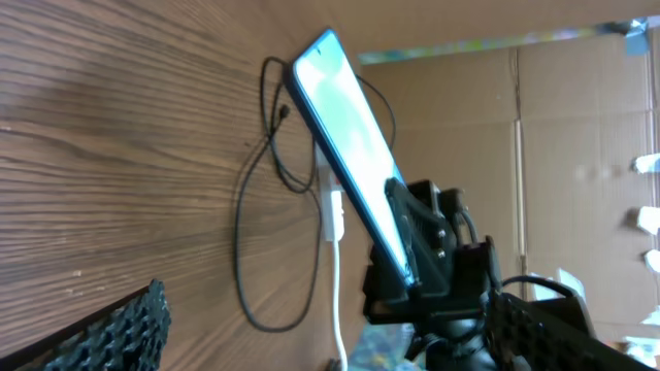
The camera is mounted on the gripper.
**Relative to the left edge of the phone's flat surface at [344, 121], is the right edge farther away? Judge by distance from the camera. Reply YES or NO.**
YES

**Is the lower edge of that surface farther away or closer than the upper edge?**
closer

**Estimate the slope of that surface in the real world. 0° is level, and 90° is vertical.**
16°

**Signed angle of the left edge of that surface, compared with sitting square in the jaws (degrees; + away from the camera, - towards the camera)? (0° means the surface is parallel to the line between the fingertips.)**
-58

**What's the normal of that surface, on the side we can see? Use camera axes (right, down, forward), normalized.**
x=0.85, y=-0.17, z=-0.50

